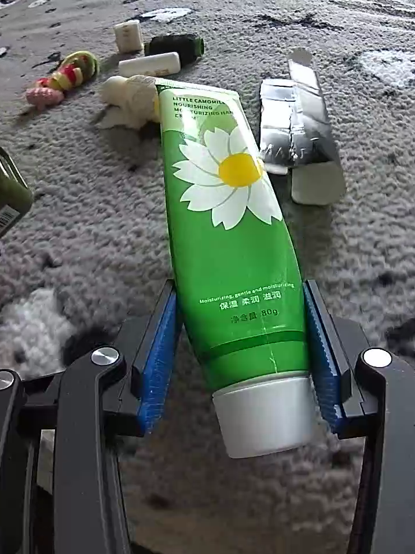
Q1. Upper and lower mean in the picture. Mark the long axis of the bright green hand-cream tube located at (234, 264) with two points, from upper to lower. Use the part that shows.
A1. (196, 72) and (275, 453)

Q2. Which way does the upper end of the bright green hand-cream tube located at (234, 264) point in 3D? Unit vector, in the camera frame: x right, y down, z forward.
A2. (-0.14, -0.87, 0.47)

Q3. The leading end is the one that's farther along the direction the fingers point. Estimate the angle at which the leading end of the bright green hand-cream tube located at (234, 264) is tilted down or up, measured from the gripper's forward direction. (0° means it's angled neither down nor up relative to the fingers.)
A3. Up by 36°

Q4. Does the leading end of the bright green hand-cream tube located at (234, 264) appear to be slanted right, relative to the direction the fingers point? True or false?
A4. False

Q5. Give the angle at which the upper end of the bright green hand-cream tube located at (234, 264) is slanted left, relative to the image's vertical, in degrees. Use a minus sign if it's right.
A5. 12

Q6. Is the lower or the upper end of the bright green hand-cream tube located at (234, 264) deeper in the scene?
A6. The upper end

